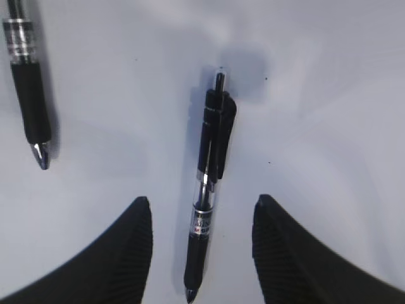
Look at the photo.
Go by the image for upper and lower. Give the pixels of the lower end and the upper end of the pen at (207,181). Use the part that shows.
(188,303) and (225,71)
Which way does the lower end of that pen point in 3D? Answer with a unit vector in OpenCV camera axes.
x=-0.13, y=0.91, z=0.40
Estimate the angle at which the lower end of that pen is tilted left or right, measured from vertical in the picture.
9° left
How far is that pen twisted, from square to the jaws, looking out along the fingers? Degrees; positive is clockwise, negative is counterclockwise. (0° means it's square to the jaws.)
7
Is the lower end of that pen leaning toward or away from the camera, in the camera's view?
away from the camera
